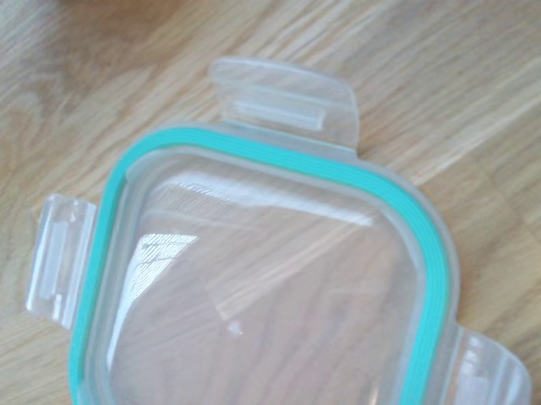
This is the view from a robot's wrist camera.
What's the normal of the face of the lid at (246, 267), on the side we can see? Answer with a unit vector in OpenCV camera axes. [-0.35, -0.02, -0.94]
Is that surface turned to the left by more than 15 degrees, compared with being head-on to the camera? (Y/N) Y
